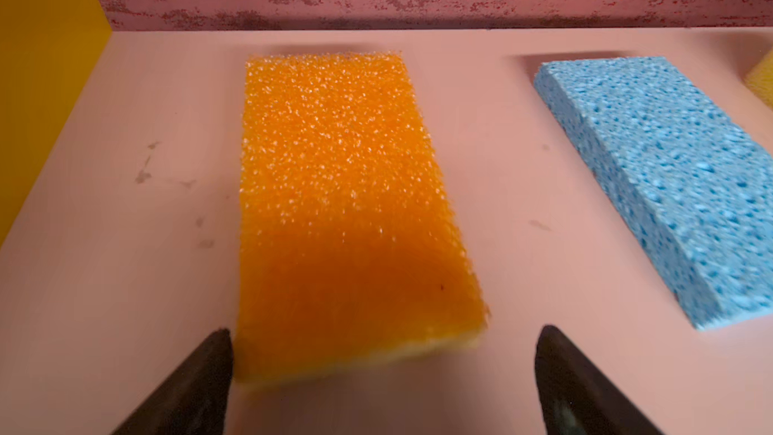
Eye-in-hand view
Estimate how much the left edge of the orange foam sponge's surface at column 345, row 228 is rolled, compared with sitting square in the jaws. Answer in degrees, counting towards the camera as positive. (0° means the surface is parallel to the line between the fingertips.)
3

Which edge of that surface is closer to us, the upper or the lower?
Lower.

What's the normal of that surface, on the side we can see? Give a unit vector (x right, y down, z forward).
x=0.07, y=-0.50, z=-0.86

